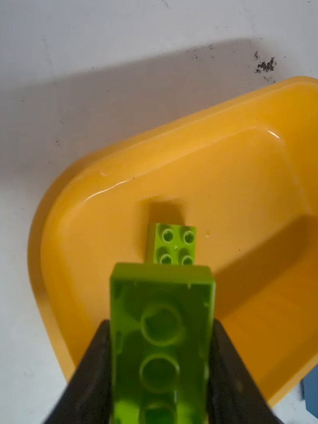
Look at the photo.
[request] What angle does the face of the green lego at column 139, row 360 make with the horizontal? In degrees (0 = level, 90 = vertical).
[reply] 21 degrees
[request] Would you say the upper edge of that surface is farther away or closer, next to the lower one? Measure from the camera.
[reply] closer
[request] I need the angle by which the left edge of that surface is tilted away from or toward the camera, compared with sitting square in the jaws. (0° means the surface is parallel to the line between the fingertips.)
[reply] away from the camera by 1 degree
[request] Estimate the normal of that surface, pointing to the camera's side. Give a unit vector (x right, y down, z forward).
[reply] [-0.02, 0.11, -0.99]
